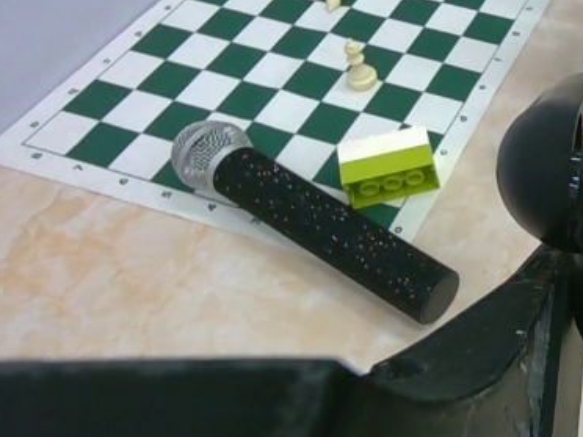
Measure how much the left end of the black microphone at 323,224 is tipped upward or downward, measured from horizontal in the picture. up by 32°
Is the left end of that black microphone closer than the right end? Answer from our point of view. no
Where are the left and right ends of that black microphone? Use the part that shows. 179,134 and 449,304
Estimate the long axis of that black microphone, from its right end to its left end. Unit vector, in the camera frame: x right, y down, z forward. [-0.67, -0.48, 0.57]
